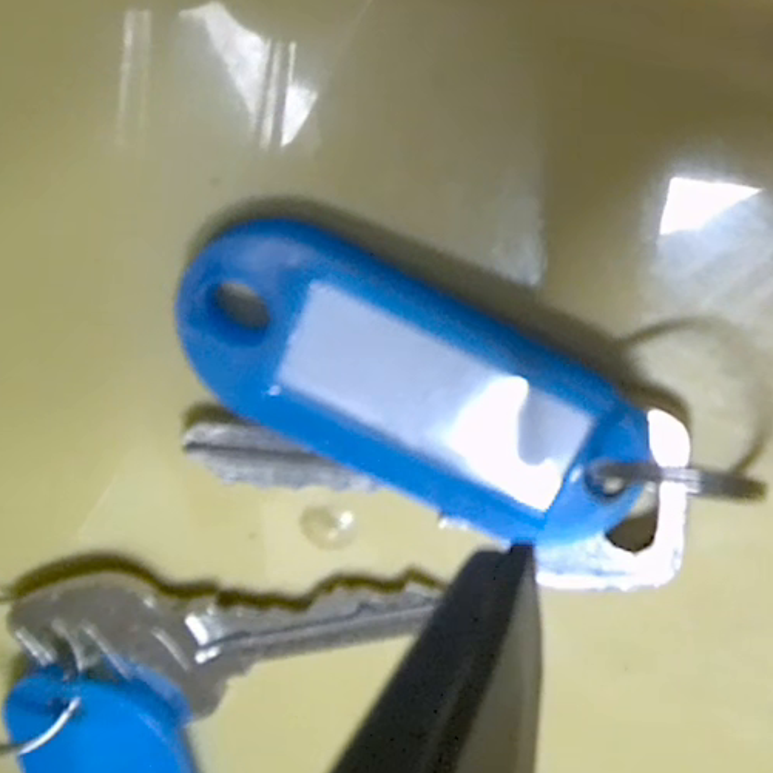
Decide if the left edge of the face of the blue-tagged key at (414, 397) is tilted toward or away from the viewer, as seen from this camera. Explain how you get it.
Normal (right, down, forward): (-0.31, 0.63, -0.71)
Result: away
